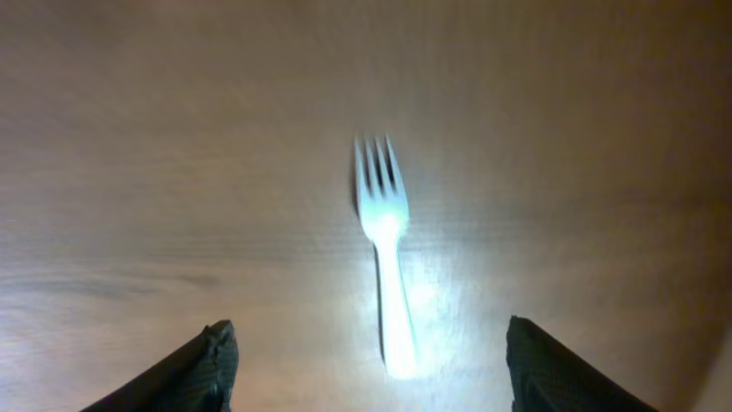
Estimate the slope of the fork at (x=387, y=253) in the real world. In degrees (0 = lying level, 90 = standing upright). 1°.
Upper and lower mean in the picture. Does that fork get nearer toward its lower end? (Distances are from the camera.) No.
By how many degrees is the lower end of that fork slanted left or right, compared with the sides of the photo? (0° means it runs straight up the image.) Right by 6°.
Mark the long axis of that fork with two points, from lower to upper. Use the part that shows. (x=401, y=378) and (x=375, y=136)
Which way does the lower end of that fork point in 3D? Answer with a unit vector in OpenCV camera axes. x=0.12, y=0.90, z=0.42
